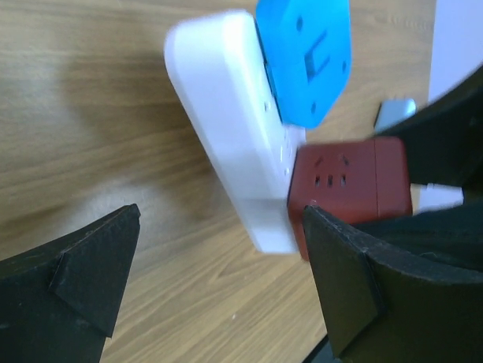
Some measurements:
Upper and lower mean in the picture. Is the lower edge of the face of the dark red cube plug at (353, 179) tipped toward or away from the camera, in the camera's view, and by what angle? 43° toward
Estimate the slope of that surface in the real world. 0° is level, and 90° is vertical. 79°
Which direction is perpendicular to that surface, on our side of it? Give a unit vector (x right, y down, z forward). (-0.24, -0.68, -0.69)
